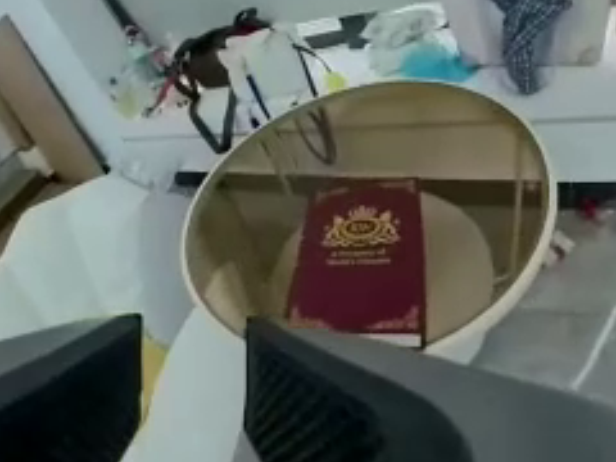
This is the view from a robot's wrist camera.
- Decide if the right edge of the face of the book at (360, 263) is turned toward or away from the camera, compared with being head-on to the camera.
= Toward the camera
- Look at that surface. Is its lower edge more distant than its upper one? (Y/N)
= N
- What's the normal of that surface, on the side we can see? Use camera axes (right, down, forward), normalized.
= (-0.33, -0.59, -0.74)
